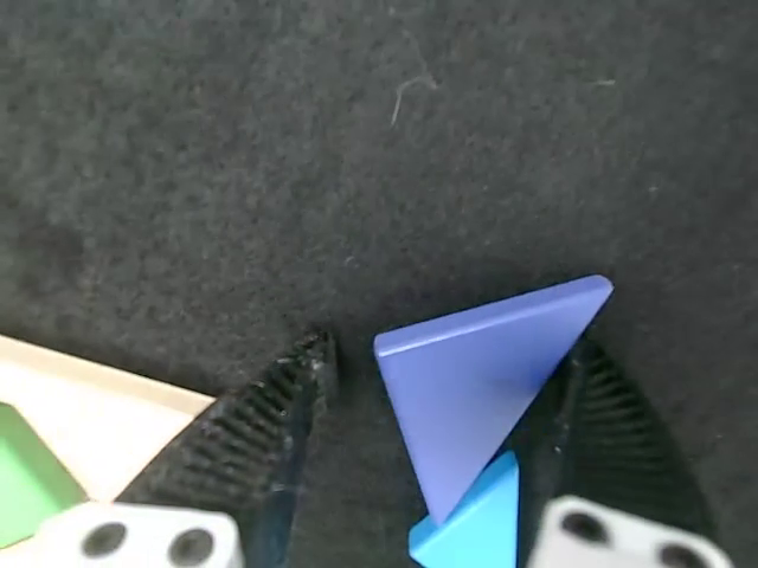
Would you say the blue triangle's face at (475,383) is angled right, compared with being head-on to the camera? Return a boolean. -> true
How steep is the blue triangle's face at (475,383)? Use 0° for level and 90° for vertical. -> 4 degrees
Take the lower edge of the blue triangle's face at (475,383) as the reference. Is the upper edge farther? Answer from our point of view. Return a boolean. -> false
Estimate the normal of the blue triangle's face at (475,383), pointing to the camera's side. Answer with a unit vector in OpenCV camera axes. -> x=0.09, y=0.37, z=-0.93
